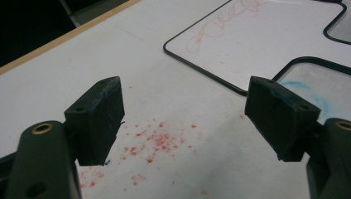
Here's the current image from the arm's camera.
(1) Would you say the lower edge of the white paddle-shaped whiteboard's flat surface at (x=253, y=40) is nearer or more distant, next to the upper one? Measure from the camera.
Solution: Nearer.
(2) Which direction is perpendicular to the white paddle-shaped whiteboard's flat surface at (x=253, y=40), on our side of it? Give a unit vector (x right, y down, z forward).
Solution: x=-0.22, y=-0.64, z=-0.74
